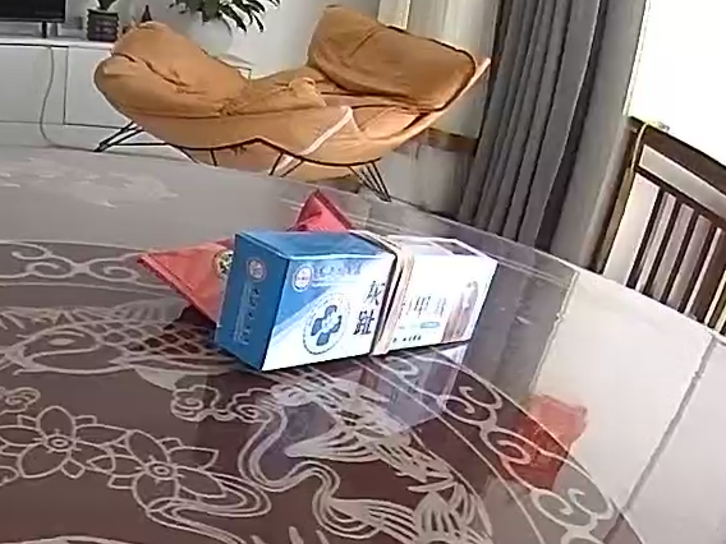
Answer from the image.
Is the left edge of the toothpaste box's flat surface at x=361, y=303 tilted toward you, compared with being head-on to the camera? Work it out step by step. Normal (right, down, forward): (0.76, 0.38, -0.52)
Result: Yes.
